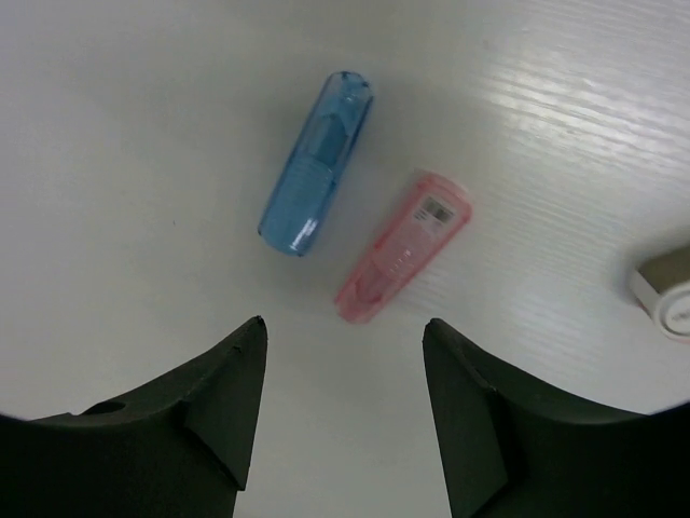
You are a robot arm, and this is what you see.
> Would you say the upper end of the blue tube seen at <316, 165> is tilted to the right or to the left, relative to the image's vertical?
right
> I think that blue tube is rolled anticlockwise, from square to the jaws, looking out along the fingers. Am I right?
no
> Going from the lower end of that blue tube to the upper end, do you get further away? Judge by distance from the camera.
no
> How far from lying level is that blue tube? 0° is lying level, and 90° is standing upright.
2°
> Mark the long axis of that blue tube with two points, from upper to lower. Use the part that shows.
<355, 73> and <279, 250>
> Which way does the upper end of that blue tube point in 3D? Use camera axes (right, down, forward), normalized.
x=0.41, y=-0.81, z=-0.42
